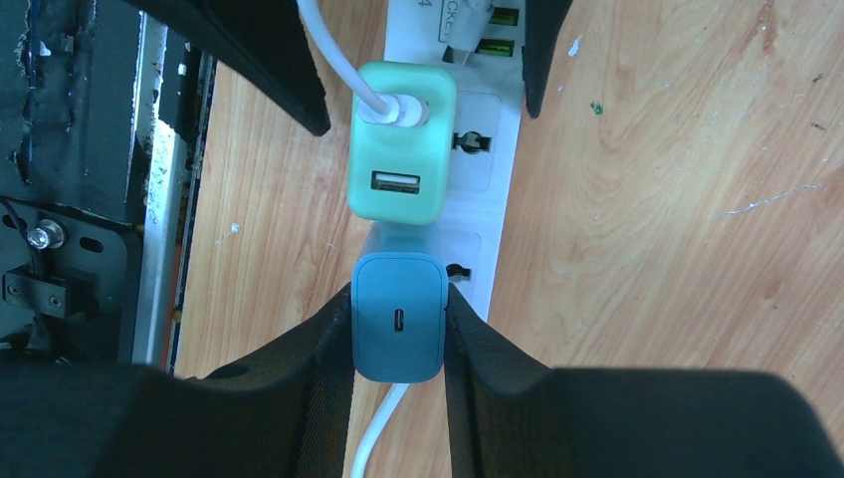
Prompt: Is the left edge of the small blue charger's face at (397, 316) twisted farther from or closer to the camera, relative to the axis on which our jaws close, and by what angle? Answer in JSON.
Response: {"direction": "none", "degrees": 0}

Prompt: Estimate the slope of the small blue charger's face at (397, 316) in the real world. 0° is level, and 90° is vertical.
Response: 5 deg

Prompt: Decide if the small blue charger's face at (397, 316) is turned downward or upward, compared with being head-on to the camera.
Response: down

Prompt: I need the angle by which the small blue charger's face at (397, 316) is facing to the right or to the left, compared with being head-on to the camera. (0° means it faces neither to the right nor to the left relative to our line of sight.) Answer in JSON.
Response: {"direction": "left", "degrees": 3}

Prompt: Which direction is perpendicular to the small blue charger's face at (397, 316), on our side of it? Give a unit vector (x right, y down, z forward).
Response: x=0.01, y=0.23, z=-0.97

